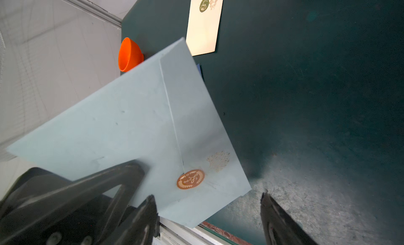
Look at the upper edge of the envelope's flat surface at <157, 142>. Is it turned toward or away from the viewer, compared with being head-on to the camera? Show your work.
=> Normal (right, down, forward): x=0.38, y=0.52, z=-0.77
Result: toward the viewer
